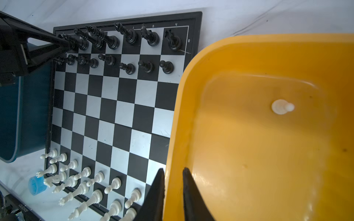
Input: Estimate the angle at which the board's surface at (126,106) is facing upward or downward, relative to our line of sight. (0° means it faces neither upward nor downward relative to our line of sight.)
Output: 2° down
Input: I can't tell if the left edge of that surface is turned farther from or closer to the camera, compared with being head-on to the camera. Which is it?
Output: farther
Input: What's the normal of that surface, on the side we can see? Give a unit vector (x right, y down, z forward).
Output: (-0.32, 0.05, -0.95)
